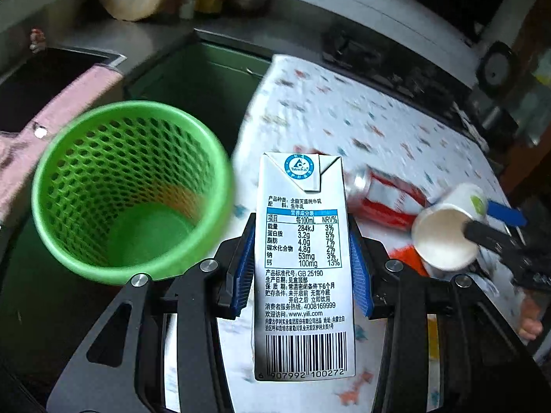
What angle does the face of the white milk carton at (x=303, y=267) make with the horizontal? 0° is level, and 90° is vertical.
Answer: 17°.
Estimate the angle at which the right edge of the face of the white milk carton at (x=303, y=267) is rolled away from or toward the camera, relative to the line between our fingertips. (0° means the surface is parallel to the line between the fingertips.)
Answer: 7° away.
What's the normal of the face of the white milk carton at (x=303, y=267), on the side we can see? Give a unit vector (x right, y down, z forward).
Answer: (0.03, -0.37, -0.93)
